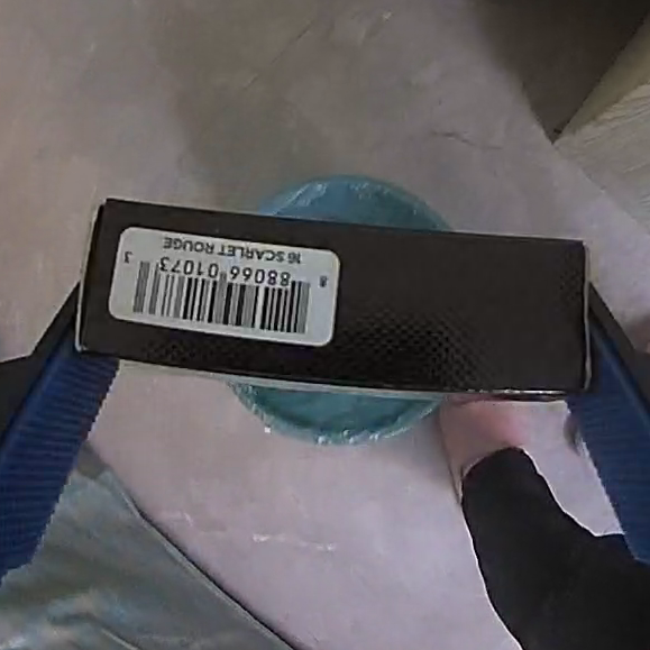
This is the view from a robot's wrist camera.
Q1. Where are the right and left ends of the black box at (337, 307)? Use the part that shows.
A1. (593, 324) and (83, 273)

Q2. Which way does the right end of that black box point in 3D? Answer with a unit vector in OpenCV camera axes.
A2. x=0.99, y=0.10, z=-0.02

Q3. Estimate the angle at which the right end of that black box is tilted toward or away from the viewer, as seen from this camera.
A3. 0°

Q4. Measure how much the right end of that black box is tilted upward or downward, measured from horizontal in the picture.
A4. 6° down

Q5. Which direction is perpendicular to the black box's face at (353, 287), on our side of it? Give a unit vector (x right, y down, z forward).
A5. x=-0.01, y=-0.13, z=-0.99

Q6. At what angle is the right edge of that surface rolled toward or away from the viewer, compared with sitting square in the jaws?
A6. 0°

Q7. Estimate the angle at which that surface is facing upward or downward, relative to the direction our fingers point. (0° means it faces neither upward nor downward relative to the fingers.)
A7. 39° up

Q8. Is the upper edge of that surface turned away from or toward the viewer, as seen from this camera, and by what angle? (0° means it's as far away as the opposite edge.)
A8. 11° away

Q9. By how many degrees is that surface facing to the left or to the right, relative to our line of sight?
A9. 2° right

